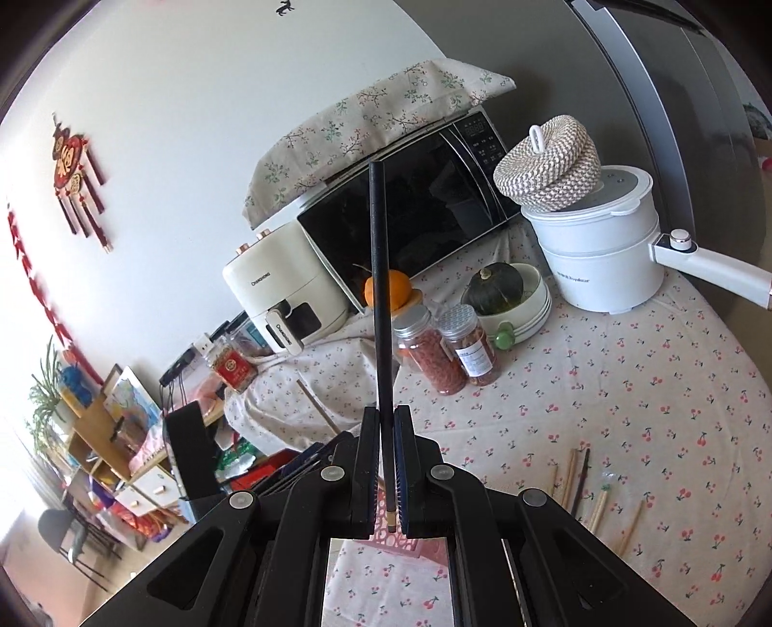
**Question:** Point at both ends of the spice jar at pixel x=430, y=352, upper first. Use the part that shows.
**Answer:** x=402, y=313 and x=457, y=392

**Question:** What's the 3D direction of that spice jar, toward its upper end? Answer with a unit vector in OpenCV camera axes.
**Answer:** [-0.56, -0.76, -0.32]

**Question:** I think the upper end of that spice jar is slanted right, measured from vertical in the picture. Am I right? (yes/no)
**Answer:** No

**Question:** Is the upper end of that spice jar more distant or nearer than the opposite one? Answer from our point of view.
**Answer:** Nearer

